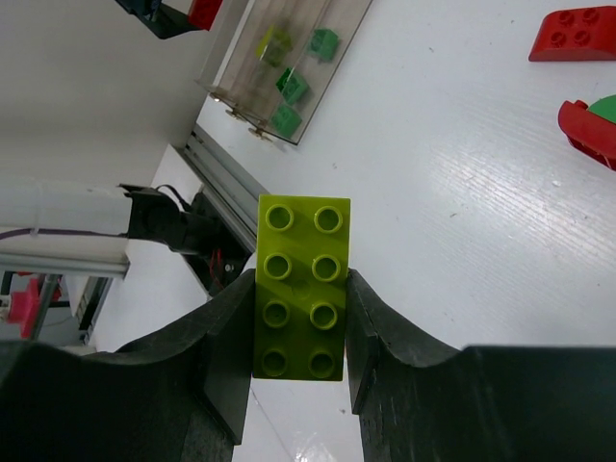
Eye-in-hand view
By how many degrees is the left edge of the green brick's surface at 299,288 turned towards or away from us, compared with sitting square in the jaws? 1° towards
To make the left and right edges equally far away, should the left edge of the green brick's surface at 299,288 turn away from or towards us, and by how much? turn it 2° towards us
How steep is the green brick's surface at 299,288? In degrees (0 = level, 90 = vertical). 44°
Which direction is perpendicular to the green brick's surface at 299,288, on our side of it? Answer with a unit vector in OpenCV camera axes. x=-0.01, y=-0.07, z=-1.00
